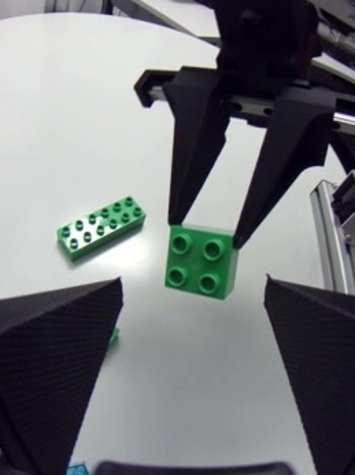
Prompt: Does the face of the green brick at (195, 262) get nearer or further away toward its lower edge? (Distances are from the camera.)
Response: Further away

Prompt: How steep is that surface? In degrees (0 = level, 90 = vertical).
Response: 54 degrees

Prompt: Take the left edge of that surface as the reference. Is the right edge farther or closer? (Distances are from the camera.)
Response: Closer

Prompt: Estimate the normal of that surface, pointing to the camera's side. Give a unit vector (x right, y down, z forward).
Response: x=-0.31, y=0.16, z=-0.94

